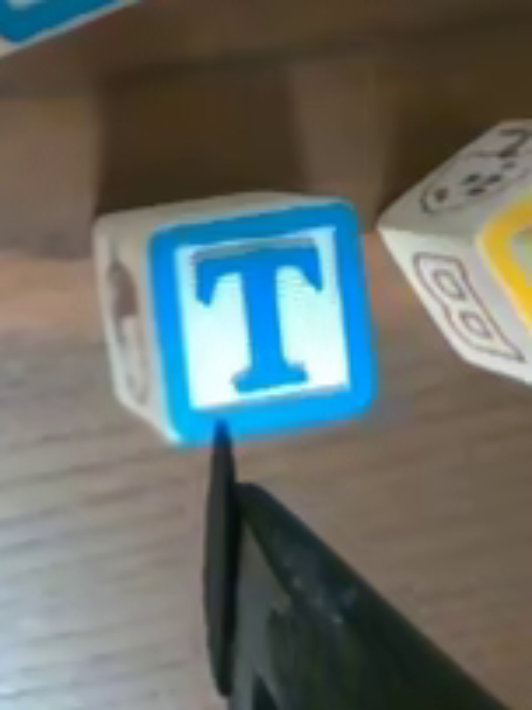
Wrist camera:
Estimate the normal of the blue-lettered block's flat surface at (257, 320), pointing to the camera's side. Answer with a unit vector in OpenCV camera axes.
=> [0.36, 0.17, -0.92]
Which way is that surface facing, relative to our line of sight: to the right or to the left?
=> Right
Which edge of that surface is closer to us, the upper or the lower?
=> Upper
